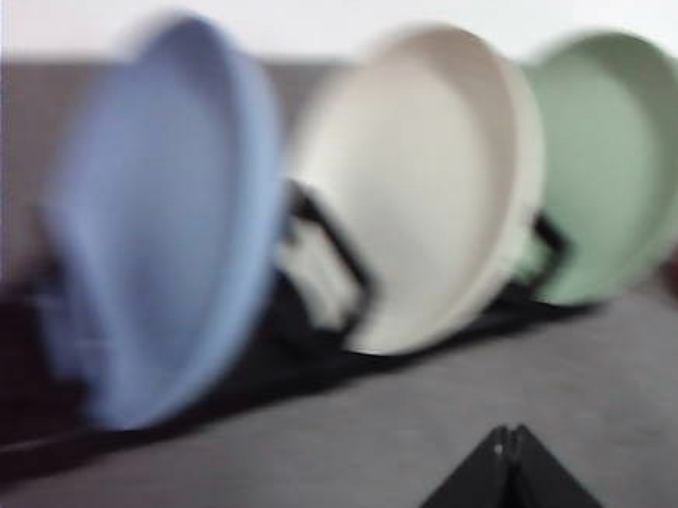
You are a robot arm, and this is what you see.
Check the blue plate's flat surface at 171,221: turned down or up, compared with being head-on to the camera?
up
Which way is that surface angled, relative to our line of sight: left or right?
left
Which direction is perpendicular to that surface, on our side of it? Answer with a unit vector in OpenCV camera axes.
[-0.76, -0.19, -0.62]
